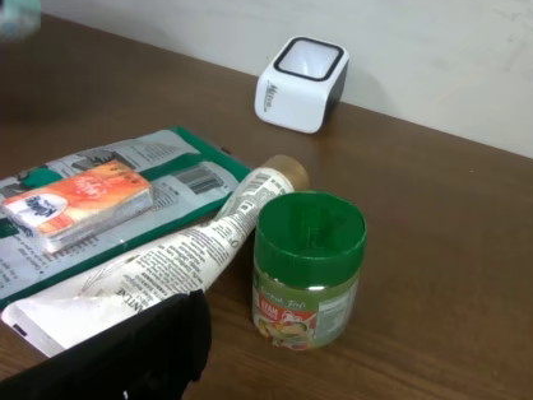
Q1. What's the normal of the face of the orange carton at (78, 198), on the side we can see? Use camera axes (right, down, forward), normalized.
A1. (0.01, -0.78, -0.63)

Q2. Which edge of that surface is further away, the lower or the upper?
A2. Upper.

